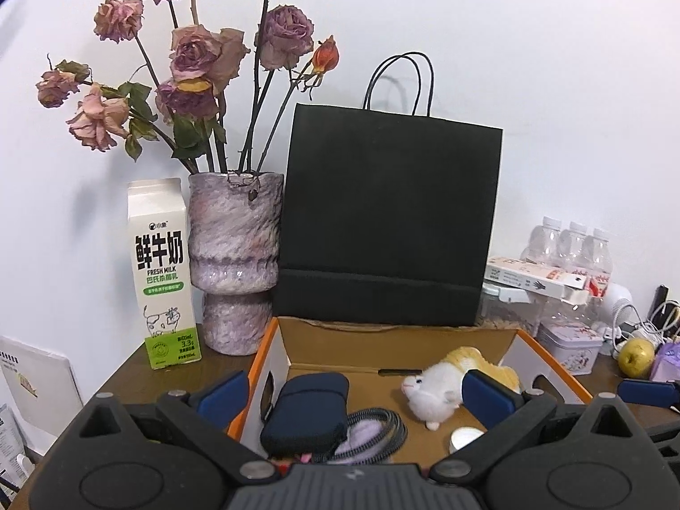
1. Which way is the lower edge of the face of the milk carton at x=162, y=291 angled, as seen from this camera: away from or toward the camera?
away
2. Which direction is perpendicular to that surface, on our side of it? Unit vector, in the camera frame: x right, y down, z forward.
[0.58, 0.21, -0.79]
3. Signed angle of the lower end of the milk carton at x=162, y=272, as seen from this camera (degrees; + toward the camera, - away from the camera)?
-14
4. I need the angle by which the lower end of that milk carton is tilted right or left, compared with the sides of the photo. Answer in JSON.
{"direction": "right", "degrees": 7}
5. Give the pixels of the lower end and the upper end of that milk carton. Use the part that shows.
x=178, y=364 and x=156, y=179
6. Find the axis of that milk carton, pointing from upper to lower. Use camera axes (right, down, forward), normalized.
[-0.02, 0.98, 0.21]
